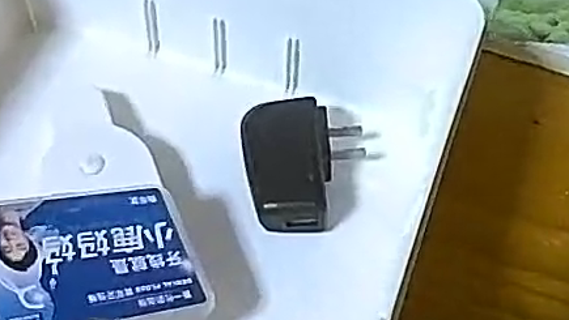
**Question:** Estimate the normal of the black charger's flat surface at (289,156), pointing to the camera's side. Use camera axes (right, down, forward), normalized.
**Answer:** [-0.16, -0.51, -0.85]

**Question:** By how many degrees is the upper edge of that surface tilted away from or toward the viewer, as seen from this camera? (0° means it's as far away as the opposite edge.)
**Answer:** 31 degrees away

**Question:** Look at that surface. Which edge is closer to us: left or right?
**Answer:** Right

